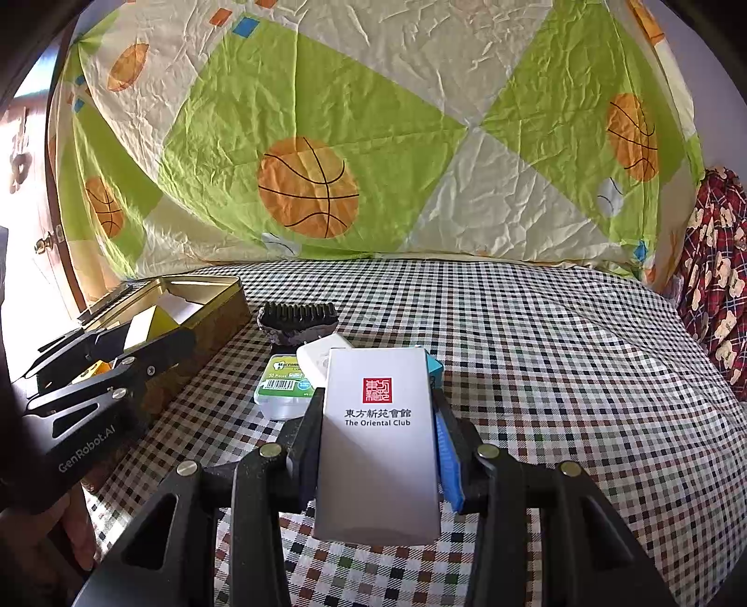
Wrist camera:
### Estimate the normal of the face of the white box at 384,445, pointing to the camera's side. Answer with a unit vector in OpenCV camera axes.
x=-0.06, y=-0.70, z=-0.71

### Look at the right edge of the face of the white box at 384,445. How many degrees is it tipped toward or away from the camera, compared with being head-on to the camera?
1 degree toward

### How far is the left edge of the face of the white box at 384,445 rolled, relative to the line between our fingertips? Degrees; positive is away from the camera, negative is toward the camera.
3

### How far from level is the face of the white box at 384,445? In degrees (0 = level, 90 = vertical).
17 degrees

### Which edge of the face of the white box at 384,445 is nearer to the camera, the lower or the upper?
Lower

